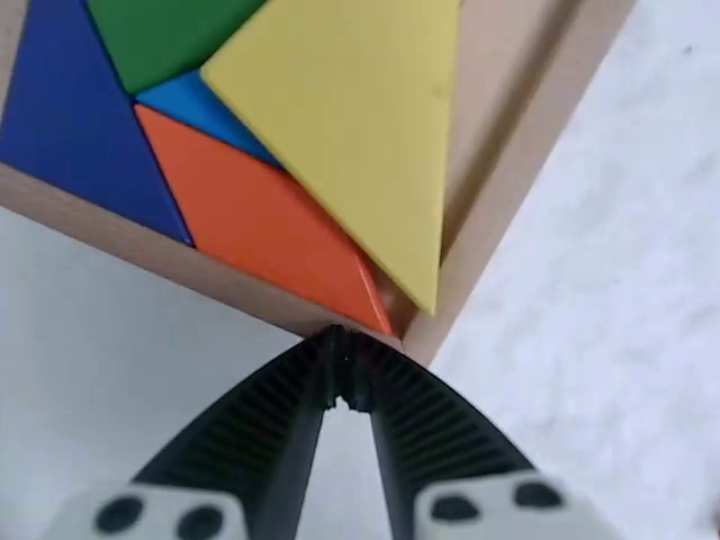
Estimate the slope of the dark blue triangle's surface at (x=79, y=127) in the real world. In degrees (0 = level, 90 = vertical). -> 3 degrees
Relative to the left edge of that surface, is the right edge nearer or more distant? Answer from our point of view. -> nearer
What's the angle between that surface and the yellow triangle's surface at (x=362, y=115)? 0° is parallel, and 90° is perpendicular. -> 6 degrees
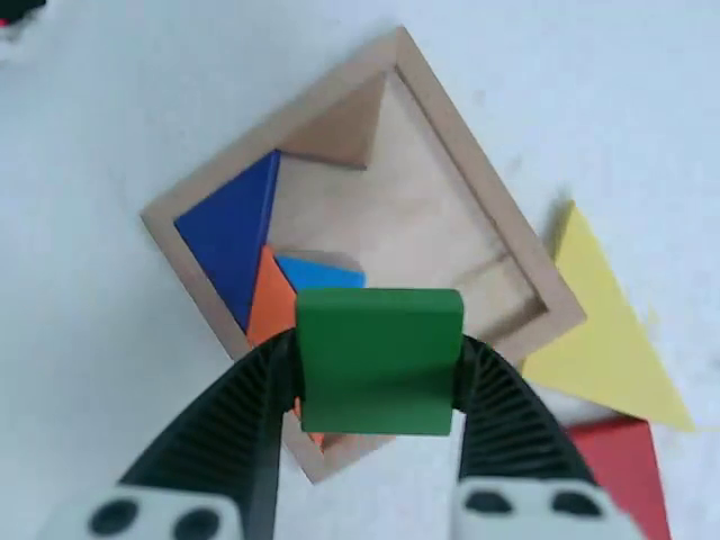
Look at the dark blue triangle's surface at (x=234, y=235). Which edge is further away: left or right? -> left
